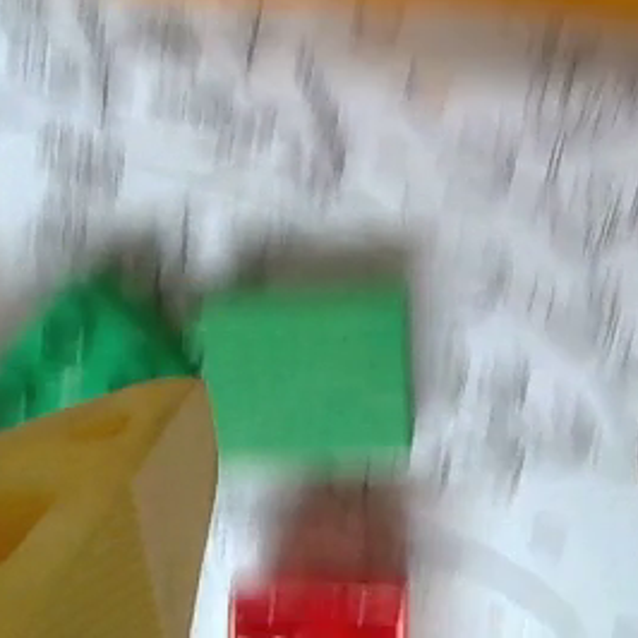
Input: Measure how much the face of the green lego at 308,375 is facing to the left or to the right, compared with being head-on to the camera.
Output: 6 deg to the left
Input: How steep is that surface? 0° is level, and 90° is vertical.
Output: 3 deg
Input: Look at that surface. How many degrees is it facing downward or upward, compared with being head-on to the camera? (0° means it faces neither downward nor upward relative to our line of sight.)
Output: 14 deg downward
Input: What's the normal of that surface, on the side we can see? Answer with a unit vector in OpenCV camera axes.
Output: [-0.09, 0.18, -0.98]
